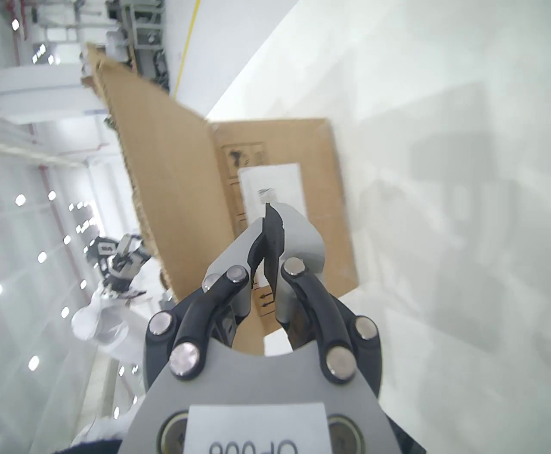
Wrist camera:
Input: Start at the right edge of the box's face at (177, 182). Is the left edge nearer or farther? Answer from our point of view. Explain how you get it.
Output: Normal (right, down, forward): (0.95, -0.11, -0.29)
Result: Nearer.
